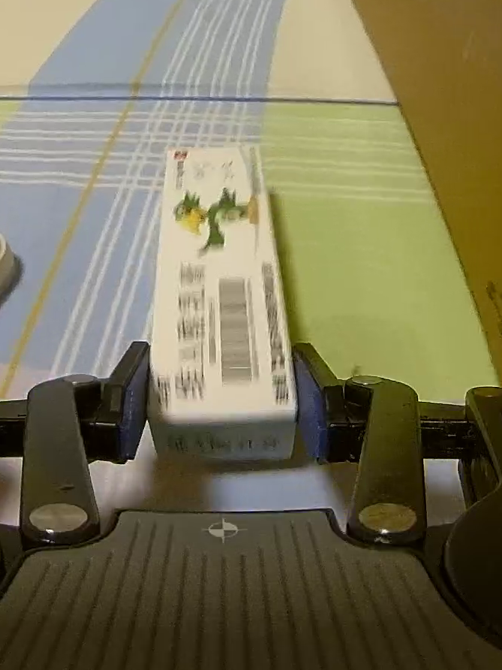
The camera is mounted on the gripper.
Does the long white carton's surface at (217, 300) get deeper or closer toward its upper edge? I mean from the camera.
Deeper
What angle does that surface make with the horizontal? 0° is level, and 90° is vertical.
4 deg
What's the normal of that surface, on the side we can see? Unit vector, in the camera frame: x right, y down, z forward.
[0.01, -0.59, -0.81]
